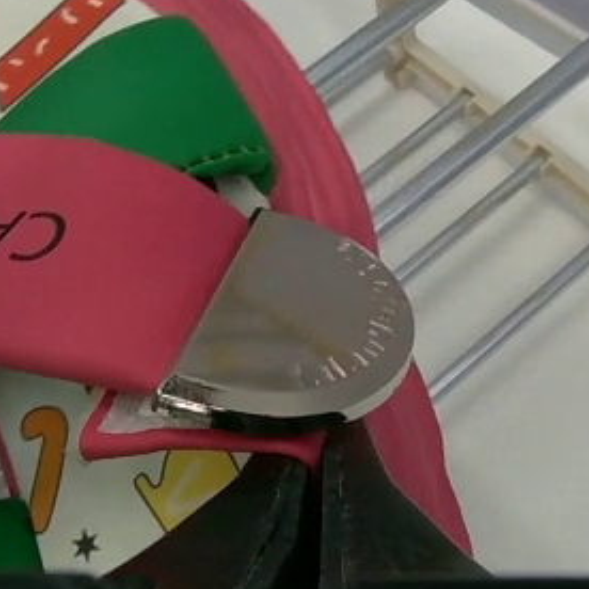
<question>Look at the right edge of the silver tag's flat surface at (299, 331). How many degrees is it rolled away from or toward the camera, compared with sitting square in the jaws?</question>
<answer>8° away</answer>
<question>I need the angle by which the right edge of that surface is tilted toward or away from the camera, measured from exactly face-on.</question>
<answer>6° away</answer>
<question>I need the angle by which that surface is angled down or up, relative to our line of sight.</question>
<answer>42° up</answer>
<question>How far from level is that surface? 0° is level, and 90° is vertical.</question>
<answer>22°</answer>
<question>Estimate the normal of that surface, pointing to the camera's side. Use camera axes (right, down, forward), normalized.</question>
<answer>[0.08, -0.69, -0.72]</answer>
